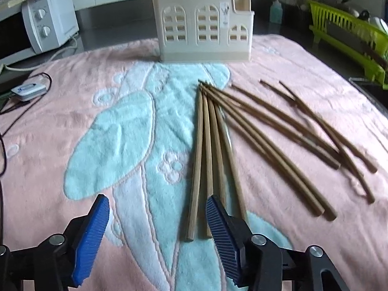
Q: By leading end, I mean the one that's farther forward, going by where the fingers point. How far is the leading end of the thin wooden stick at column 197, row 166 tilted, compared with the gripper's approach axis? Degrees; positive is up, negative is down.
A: 31
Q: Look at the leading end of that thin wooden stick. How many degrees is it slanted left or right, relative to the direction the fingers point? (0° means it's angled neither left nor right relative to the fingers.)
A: right by 12 degrees
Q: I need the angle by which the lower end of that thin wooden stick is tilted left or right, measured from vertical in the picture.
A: left by 4 degrees
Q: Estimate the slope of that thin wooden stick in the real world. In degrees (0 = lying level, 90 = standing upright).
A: 0 degrees
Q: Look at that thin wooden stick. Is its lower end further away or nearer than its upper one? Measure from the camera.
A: nearer
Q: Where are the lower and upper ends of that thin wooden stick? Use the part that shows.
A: column 190, row 241 and column 200, row 90
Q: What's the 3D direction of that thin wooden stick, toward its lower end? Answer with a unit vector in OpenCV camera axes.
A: (-0.06, 0.71, -0.70)
